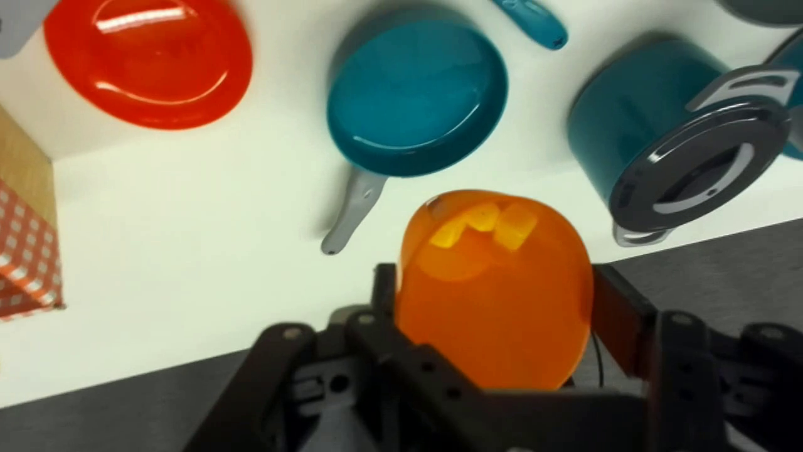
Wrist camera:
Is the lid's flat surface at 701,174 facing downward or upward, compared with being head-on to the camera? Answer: Downward.
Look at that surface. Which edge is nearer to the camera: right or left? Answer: The left edge.
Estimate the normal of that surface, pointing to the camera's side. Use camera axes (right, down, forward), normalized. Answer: x=0.16, y=0.72, z=-0.68
